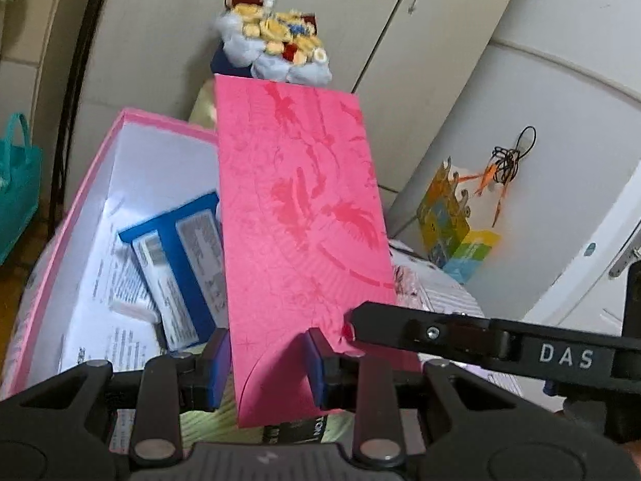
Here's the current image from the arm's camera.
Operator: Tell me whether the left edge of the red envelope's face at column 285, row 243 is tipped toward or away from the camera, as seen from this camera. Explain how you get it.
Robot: Normal (right, down, forward): (0.41, -0.31, -0.86)
Result: Toward.
